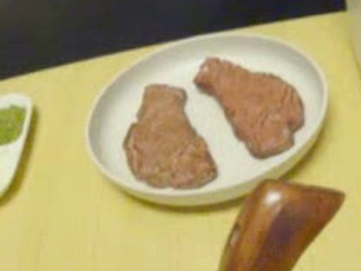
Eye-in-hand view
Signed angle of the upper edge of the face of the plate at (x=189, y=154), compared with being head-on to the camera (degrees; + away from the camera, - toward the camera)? 43
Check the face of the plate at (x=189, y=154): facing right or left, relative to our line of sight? left
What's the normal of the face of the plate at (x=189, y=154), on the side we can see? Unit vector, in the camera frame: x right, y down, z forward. [-0.27, -0.68, -0.68]
